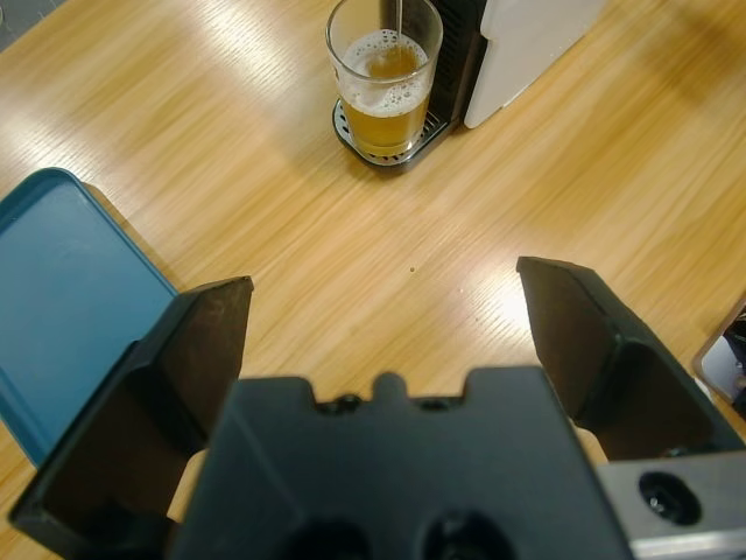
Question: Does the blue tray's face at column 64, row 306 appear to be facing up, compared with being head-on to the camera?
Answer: yes

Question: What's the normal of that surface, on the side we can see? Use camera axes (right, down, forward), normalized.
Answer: x=-0.02, y=-0.22, z=-0.98

